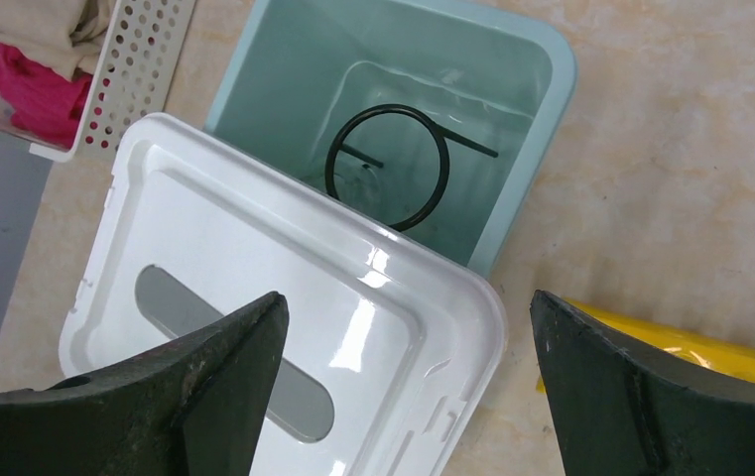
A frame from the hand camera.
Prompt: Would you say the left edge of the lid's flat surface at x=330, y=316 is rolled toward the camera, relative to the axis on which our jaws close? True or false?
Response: false

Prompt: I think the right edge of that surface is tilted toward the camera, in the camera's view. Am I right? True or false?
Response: true

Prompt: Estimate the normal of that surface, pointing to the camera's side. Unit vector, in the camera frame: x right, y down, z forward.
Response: [-0.44, -0.02, -0.90]

